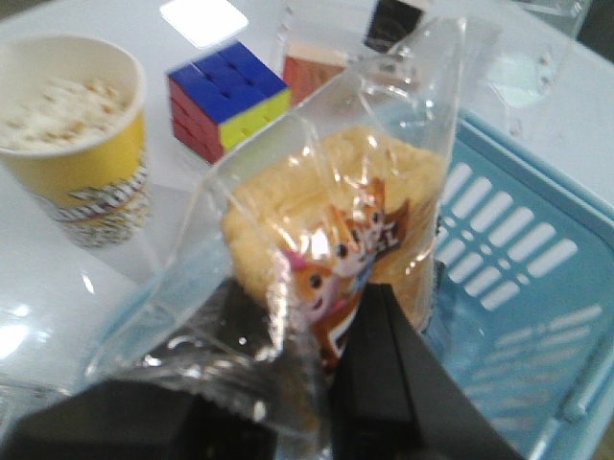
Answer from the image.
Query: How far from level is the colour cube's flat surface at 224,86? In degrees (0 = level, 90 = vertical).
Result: 2 degrees.
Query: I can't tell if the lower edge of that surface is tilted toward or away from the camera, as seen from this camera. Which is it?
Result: Toward.
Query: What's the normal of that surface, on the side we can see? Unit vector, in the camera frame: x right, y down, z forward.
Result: x=0.09, y=-0.49, z=-0.87
